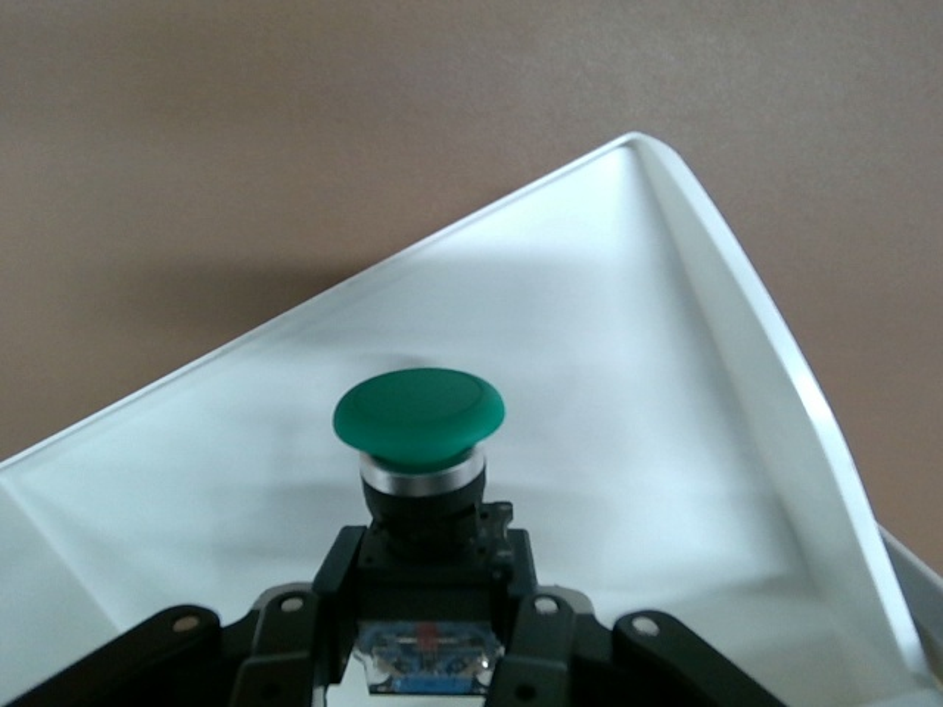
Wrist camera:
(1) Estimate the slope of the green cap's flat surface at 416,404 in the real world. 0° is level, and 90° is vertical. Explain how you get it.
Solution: Normal (right, down, forward): x=-0.07, y=-0.93, z=-0.37
Up: x=-0.06, y=0.27, z=-0.96
Result: 84°.
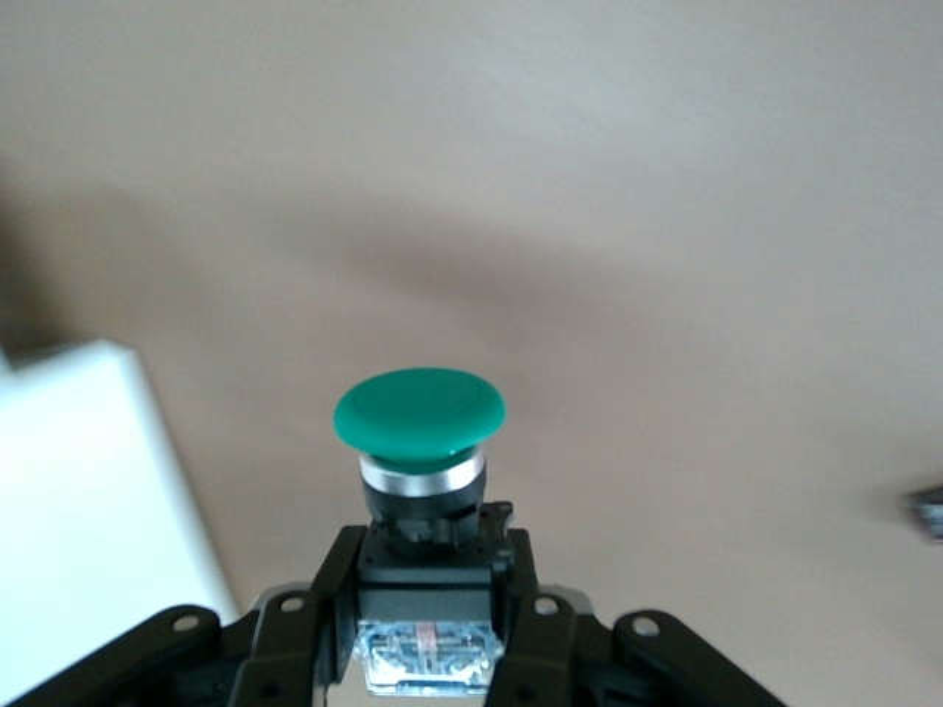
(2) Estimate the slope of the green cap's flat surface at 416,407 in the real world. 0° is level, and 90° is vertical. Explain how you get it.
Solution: Normal (right, down, forward): x=0.02, y=-0.89, z=-0.46
Up: x=-0.09, y=0.32, z=-0.94
Result: 81°.
